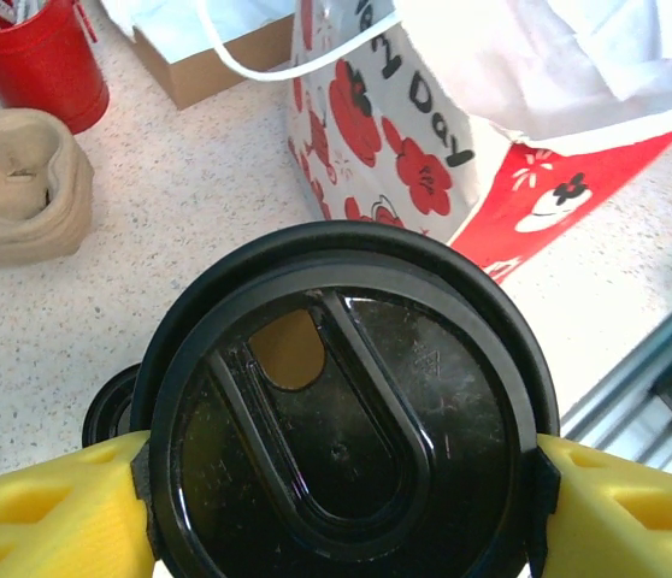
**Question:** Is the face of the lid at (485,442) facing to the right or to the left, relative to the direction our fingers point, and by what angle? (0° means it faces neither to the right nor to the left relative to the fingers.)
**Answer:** 3 degrees to the right

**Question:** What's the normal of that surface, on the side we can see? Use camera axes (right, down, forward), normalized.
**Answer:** x=0.02, y=-0.03, z=-1.00

